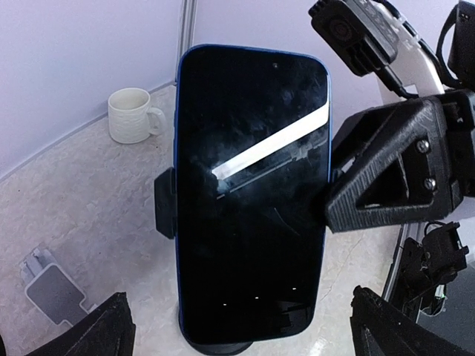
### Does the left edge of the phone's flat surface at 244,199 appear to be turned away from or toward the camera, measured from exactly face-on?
toward

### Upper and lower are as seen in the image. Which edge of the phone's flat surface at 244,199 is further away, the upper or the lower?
lower

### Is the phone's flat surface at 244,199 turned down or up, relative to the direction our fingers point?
up

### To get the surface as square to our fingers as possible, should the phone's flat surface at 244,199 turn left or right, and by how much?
turn it left by 9 deg

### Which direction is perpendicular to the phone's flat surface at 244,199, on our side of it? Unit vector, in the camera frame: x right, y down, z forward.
[0.15, 0.10, -0.98]

